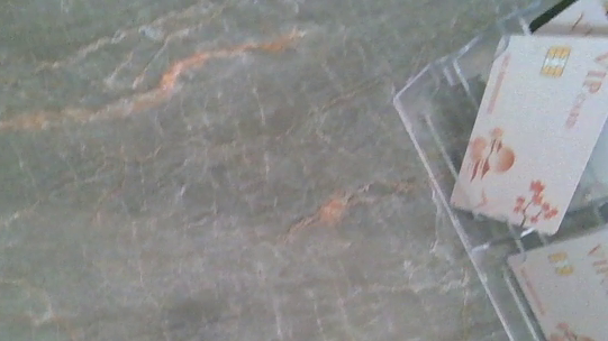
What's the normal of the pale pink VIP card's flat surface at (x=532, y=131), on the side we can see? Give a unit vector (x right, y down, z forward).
[-0.69, 0.05, -0.72]
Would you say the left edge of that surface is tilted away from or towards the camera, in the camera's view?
away
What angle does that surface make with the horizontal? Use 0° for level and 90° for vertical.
62°
